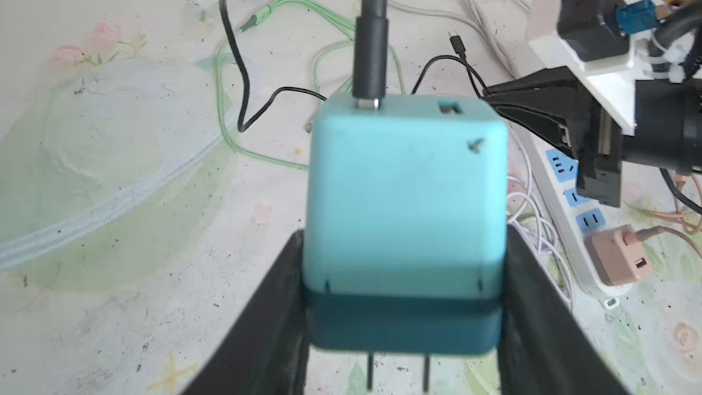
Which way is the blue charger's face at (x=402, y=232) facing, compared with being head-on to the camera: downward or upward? Down
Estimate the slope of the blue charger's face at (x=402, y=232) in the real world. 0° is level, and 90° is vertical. 38 degrees
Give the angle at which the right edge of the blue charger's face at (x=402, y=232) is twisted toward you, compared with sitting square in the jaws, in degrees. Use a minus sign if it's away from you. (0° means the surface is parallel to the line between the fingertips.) 1
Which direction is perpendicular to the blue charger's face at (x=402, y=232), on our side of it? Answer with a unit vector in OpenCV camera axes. (-0.13, 0.37, -0.92)
